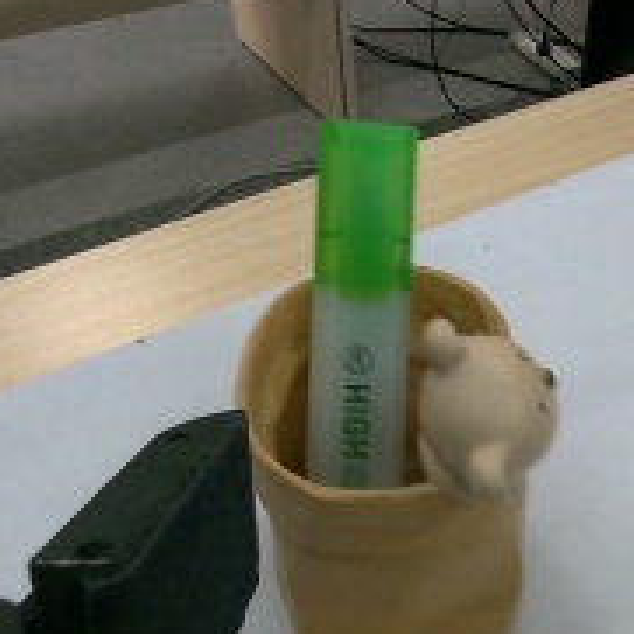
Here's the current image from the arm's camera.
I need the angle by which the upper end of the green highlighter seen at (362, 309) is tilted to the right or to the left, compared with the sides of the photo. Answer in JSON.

{"direction": "right", "degrees": 4}

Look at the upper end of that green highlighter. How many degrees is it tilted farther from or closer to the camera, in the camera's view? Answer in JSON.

{"direction": "closer", "degrees": 4}

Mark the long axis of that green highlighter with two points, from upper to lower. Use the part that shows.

(376, 124) and (350, 485)

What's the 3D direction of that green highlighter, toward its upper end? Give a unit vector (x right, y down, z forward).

(0.07, -0.99, -0.08)

